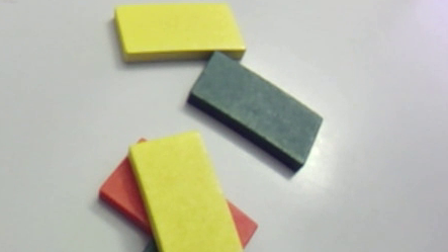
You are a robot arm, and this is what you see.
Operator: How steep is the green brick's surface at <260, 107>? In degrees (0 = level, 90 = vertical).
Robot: 2°.
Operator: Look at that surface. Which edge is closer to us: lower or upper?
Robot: The lower edge.
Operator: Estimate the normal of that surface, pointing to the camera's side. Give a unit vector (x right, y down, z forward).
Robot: x=0.30, y=-0.46, z=-0.84
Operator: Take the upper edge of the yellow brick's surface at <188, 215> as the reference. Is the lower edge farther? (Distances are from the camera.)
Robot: No.
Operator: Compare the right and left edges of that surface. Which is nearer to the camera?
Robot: The left edge.
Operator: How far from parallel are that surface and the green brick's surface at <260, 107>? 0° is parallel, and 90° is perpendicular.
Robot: 1°.
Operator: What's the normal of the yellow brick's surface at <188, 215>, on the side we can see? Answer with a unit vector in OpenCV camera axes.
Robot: x=0.32, y=-0.45, z=-0.83
